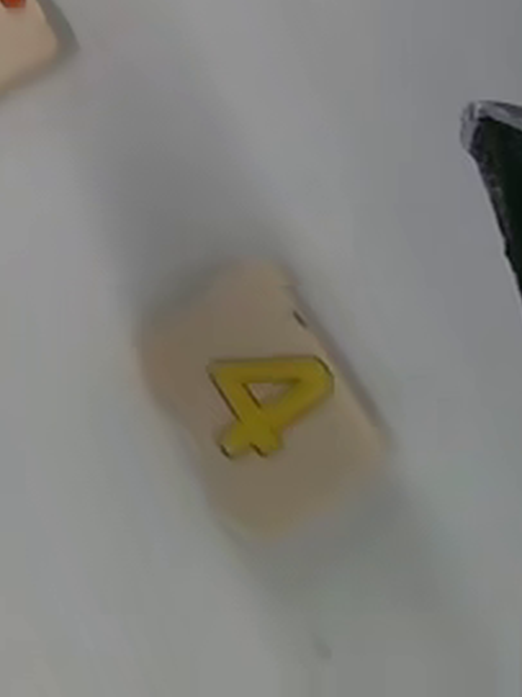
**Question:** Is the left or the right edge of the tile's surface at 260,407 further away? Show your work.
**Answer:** Normal (right, down, forward): x=0.23, y=-0.04, z=-0.97
Result: the right edge

